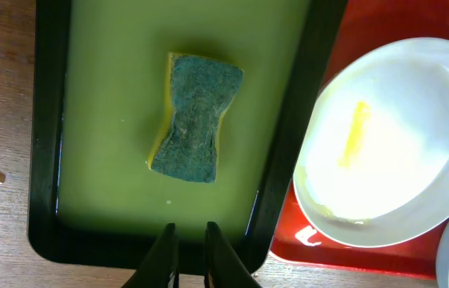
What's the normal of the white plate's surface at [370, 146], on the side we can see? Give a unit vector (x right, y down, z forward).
(0.21, 0.27, -0.94)
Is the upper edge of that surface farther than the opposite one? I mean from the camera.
No
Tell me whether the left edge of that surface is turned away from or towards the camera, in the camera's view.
Towards
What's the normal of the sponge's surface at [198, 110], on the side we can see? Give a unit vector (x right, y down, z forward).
(0.17, 0.27, -0.95)
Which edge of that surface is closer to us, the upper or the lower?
Upper
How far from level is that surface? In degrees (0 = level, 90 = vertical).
3°
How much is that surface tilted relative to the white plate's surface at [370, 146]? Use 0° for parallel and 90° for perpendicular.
2°
